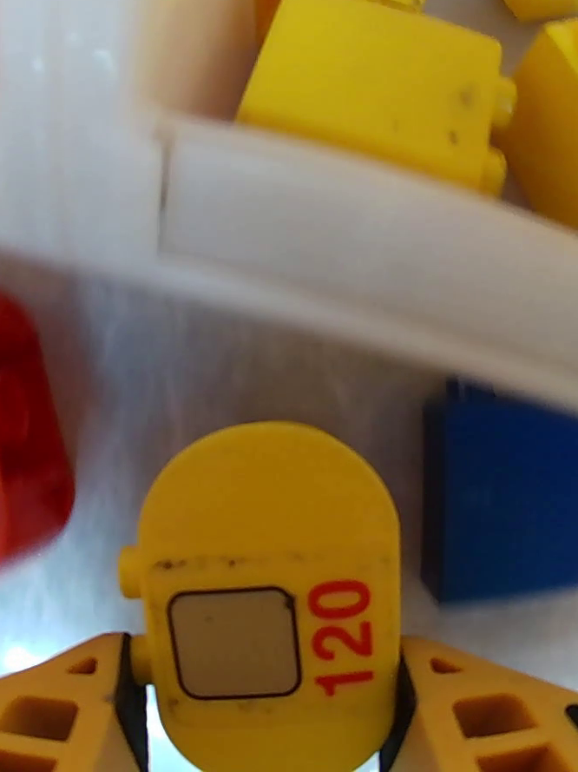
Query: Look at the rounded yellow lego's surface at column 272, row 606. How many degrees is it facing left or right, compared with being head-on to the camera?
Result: 0°
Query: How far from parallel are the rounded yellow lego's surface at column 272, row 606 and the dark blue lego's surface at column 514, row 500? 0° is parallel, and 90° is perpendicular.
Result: 3°
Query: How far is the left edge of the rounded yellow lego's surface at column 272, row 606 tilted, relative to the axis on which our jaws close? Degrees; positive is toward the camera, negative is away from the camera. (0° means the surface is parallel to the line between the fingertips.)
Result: -2
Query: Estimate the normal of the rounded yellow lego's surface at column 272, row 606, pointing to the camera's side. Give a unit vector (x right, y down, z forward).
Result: [0.03, -0.07, -1.00]
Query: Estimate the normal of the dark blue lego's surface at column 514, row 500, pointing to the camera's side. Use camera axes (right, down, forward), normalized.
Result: [0.00, -0.04, -1.00]
